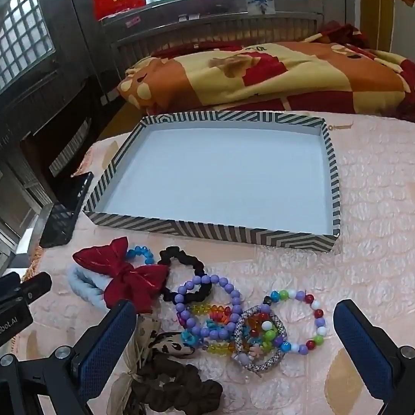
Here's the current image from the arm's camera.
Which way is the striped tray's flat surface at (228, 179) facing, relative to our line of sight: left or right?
Left.

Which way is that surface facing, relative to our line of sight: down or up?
Up.

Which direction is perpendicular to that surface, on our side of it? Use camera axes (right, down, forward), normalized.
(-0.19, -0.63, -0.75)

